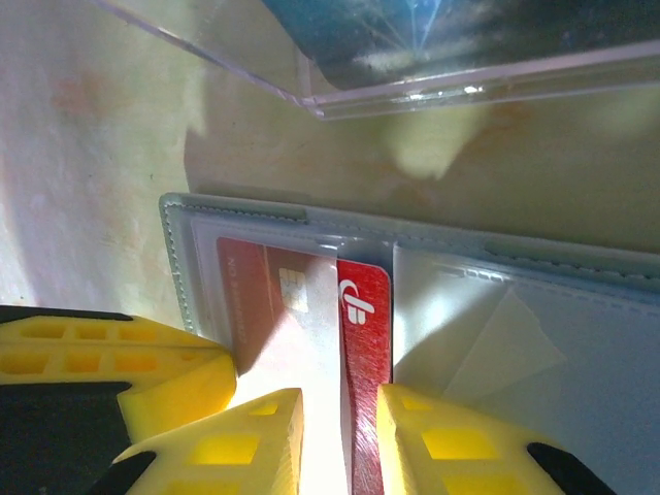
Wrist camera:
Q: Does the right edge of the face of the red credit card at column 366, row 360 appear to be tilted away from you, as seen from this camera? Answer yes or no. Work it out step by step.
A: Normal (right, down, forward): x=-0.61, y=0.28, z=-0.74
Result: no
